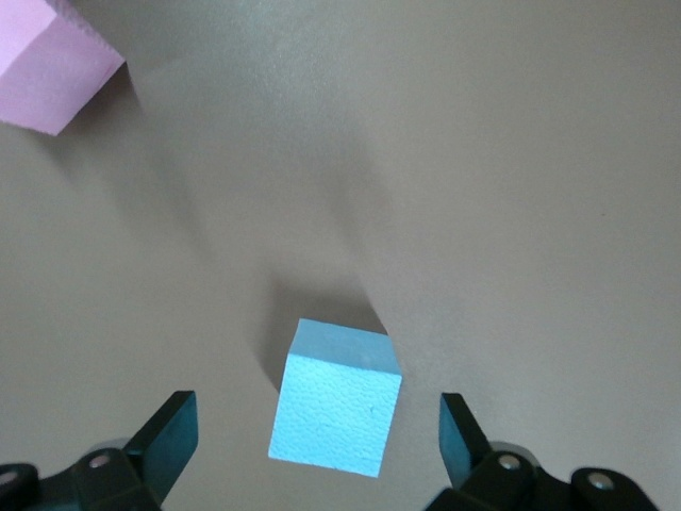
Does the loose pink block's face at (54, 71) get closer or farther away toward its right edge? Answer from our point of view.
Farther away.
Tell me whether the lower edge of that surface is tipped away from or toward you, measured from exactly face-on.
Away.
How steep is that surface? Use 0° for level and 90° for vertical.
89°.
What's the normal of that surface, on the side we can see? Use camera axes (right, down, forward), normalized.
[0.70, 0.71, 0.07]
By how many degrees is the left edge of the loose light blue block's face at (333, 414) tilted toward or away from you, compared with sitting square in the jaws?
Toward by 1°.
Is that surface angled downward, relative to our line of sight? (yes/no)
Yes.
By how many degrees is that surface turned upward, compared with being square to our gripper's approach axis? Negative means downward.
-4
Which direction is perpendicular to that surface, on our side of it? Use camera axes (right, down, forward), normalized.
[0.01, 0.14, -0.99]
